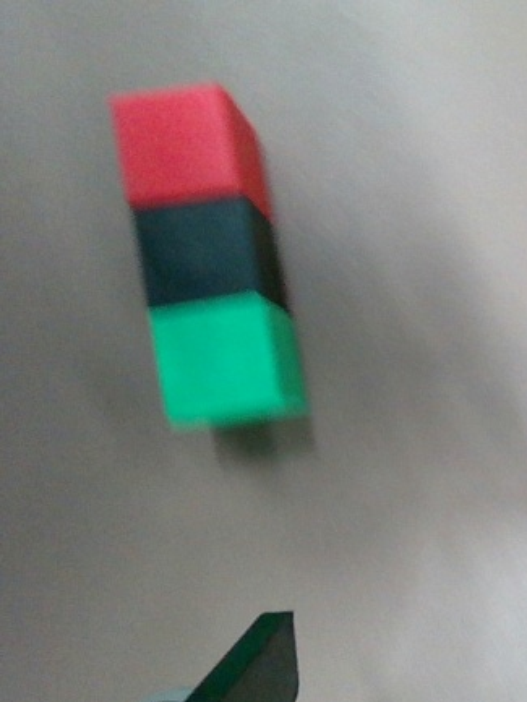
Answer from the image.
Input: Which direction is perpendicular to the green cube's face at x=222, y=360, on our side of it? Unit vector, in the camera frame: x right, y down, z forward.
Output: [-0.28, -0.08, -0.96]
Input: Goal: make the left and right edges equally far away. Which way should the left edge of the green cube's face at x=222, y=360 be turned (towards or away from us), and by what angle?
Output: turn it towards us by 20°
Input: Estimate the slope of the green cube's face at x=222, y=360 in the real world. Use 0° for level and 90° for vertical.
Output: 2°
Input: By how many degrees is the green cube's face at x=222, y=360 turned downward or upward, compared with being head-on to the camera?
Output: upward by 4°
